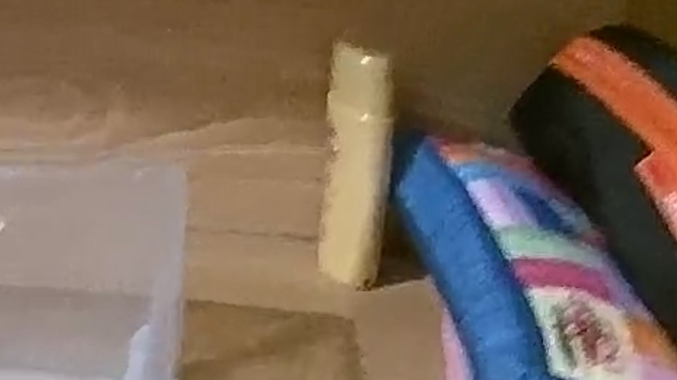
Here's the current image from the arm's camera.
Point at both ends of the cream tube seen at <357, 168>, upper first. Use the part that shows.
<365, 46> and <342, 289>

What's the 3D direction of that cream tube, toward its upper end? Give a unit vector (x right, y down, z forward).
x=0.14, y=-0.91, z=-0.39

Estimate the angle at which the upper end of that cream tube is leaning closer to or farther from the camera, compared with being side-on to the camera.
22 degrees closer

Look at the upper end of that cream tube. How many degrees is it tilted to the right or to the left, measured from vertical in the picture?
5 degrees right

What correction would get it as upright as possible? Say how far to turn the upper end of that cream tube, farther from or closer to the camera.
turn it 2 degrees farther from the camera

